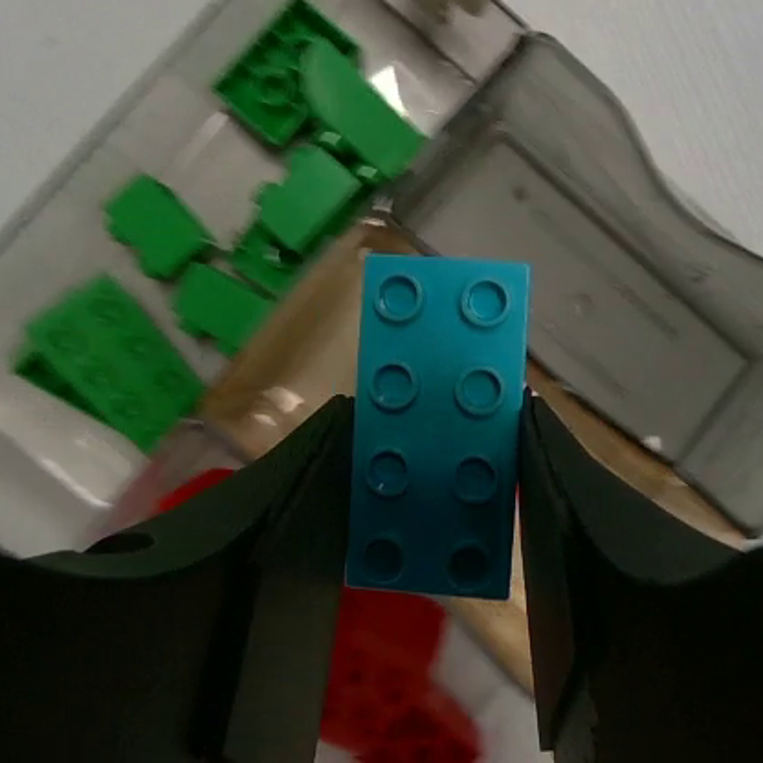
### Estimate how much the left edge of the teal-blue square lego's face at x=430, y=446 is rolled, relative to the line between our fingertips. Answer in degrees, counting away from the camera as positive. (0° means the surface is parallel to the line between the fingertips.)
2

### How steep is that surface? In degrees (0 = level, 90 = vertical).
9°

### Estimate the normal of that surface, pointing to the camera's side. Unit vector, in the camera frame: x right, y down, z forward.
[-0.15, -0.01, -0.99]

